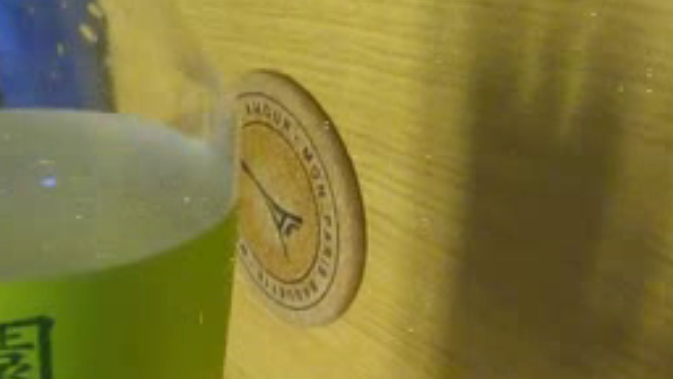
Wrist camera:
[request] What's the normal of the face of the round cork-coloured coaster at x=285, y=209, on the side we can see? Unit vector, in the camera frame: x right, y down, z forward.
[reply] x=-0.81, y=0.23, z=-0.54
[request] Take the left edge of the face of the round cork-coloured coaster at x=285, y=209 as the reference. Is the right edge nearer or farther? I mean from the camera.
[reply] nearer
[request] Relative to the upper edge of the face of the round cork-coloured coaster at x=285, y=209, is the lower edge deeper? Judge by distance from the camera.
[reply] yes
